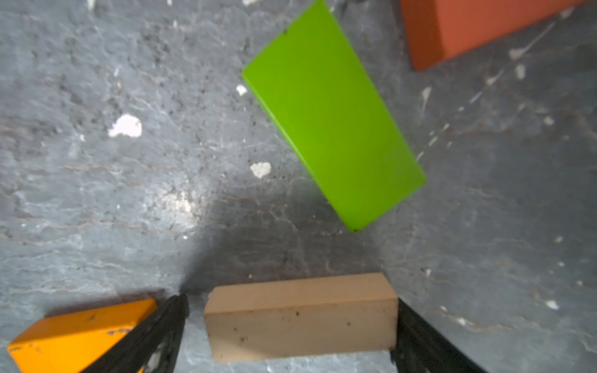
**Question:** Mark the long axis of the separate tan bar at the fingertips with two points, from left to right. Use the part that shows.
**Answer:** (202, 328) and (400, 310)

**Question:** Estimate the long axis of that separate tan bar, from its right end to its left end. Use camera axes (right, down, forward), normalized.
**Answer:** [-0.99, 0.10, -0.03]

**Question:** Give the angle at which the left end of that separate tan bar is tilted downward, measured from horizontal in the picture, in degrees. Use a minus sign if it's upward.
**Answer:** 5

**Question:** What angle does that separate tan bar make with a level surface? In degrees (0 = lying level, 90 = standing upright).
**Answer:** 1°

